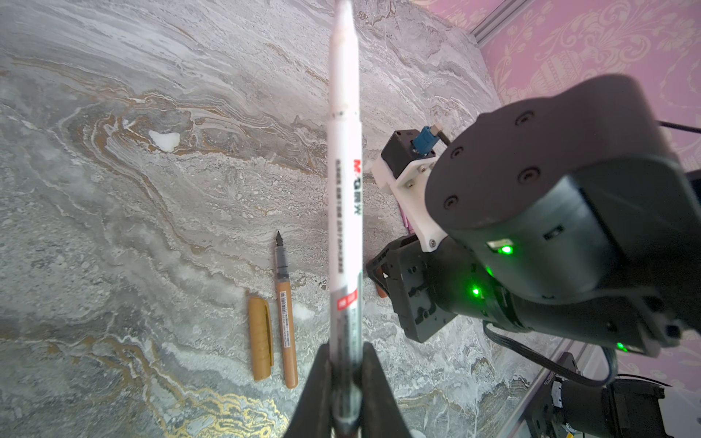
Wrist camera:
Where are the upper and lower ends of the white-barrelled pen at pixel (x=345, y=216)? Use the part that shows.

(x=343, y=0) and (x=346, y=436)

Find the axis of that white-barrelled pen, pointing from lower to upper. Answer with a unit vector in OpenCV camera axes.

[0.00, -0.99, -0.11]

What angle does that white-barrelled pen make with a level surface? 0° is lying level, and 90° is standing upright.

21°

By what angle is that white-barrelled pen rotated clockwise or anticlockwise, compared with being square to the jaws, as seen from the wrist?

0°

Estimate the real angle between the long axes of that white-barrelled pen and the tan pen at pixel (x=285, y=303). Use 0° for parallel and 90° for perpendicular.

21°

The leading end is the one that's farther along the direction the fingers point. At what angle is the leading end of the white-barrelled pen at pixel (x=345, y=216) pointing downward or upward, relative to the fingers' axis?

Up by 69°

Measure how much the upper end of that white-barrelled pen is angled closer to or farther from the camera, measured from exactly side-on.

Closer by 10°

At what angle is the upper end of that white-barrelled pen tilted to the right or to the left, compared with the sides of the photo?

0°

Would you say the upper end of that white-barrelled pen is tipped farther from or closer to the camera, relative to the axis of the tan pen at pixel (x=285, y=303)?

Closer

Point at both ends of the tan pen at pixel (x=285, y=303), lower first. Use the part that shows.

(x=292, y=388) and (x=279, y=231)

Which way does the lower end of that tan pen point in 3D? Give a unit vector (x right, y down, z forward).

[0.16, 0.96, -0.22]

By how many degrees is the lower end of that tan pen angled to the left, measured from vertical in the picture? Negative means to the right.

-5

